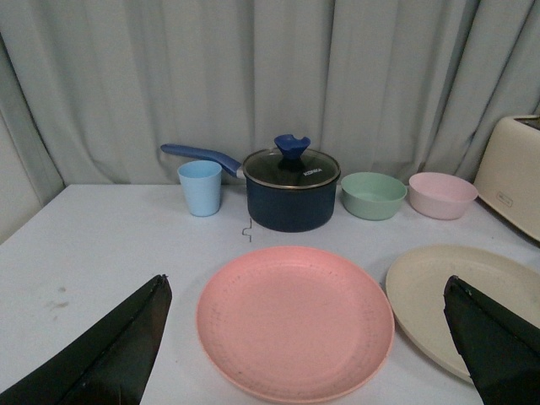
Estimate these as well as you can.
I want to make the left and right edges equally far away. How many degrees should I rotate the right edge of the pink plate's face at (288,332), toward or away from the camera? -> Turn it 3° toward the camera
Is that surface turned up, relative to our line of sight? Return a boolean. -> True
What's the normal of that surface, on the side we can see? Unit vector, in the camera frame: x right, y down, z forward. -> (0.01, -0.86, -0.51)
